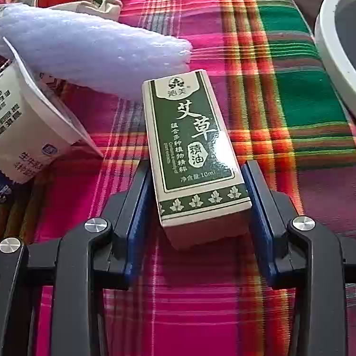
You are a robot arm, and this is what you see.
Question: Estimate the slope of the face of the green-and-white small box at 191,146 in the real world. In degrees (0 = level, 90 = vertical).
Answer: 3°

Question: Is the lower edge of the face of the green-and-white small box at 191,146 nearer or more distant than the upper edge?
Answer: Nearer

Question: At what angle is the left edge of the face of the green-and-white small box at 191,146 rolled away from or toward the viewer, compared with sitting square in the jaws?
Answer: 7° away from the viewer

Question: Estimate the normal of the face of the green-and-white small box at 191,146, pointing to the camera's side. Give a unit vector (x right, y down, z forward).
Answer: (-0.15, -0.46, -0.87)

